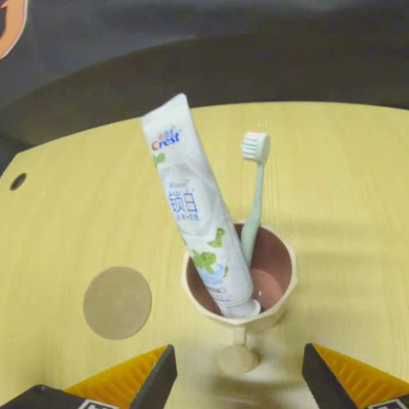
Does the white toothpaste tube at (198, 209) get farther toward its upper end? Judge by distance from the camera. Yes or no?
no
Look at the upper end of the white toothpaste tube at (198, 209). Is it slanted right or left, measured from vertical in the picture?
left
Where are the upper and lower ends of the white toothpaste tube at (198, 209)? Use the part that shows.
(159, 99) and (243, 318)
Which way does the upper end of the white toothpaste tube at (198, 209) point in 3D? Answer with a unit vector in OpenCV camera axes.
(-0.31, -0.94, -0.14)
